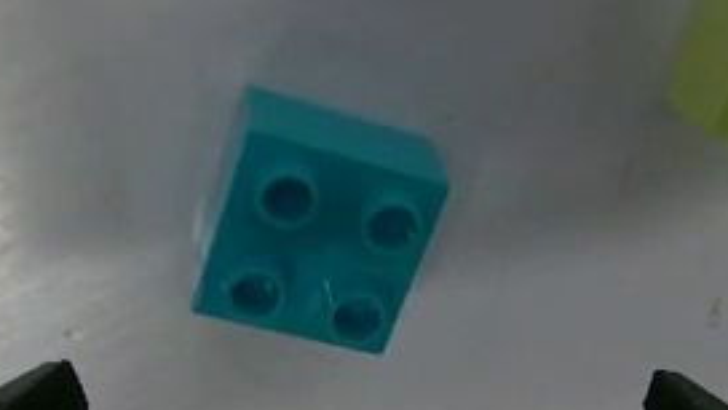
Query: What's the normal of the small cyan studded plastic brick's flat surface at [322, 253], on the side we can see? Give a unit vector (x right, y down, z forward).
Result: [0.09, 0.39, -0.91]
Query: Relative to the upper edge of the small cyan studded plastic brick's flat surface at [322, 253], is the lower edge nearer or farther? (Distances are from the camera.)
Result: farther
